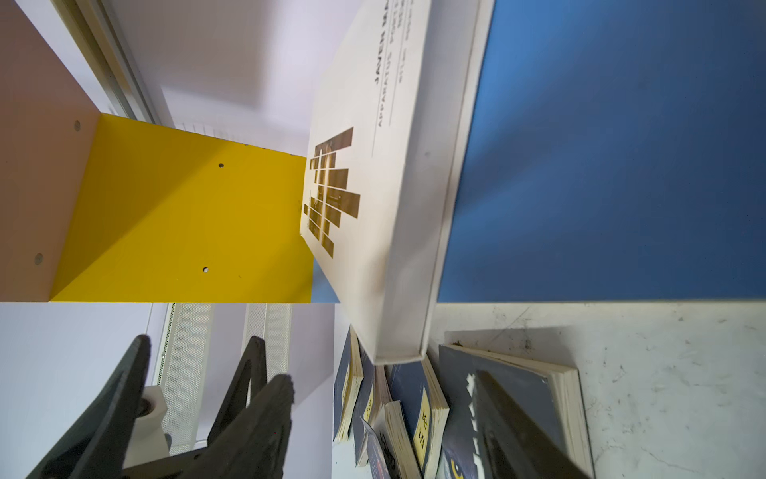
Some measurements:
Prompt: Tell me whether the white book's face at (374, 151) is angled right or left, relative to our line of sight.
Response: Left.

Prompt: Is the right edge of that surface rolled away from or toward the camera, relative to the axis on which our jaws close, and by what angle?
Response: Toward the camera by 66 degrees.

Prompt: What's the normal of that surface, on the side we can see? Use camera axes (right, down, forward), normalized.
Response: x=-0.90, y=-0.06, z=-0.43

